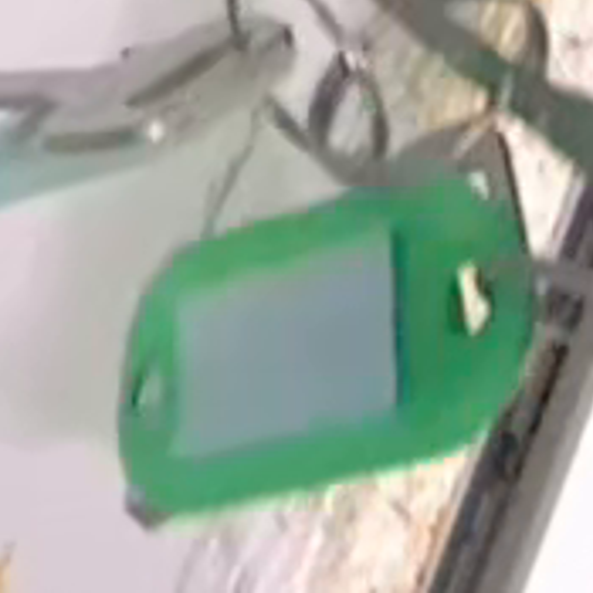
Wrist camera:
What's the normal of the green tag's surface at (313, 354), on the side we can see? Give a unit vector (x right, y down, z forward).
x=0.27, y=0.15, z=-0.95

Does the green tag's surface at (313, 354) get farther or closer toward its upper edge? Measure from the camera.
Closer

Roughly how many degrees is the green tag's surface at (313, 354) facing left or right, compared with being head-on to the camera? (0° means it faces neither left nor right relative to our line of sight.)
16° right

